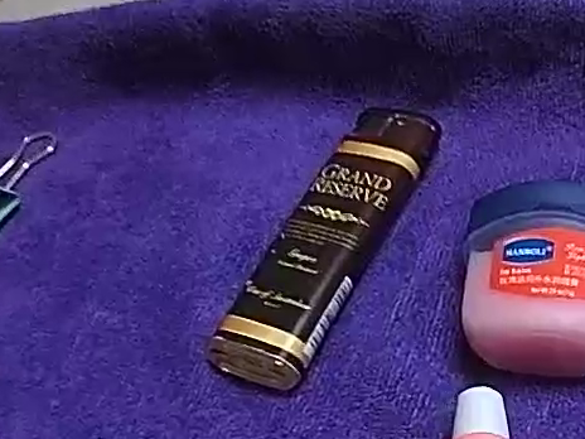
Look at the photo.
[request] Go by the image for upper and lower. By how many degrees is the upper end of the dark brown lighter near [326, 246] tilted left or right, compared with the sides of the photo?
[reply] 31 degrees right.
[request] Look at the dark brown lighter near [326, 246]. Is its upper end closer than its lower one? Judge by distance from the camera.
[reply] No.
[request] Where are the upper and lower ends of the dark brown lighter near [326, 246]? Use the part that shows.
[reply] [413, 107] and [244, 388]
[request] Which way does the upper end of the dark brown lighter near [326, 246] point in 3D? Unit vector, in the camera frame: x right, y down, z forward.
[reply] [0.46, -0.72, 0.53]
